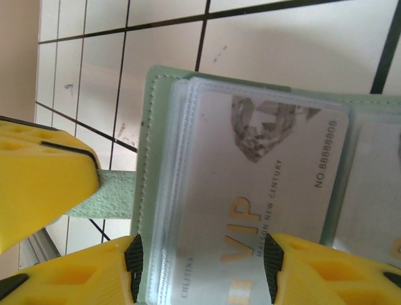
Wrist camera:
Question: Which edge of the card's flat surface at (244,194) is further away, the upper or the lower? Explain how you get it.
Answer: Normal (right, down, forward): (0.04, 0.18, -0.98)
Result: the lower edge

